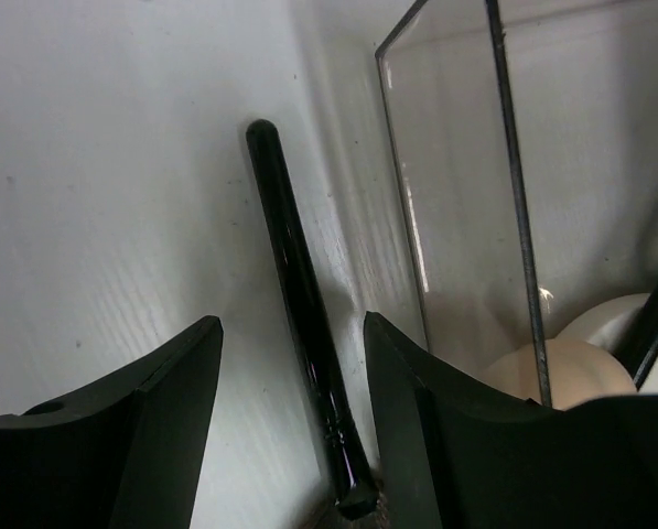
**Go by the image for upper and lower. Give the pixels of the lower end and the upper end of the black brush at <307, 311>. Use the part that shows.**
<362, 518> and <256, 120>

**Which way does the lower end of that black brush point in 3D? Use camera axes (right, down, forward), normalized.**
(0.24, 0.96, 0.17)

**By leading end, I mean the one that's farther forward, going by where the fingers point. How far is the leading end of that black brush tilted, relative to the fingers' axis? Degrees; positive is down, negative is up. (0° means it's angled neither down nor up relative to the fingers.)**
-50

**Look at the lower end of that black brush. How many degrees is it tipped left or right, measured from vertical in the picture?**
Right by 15°

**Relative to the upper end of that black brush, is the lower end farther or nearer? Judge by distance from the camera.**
Farther

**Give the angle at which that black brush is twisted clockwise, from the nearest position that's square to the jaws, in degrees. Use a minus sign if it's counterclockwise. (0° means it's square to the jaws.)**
-18

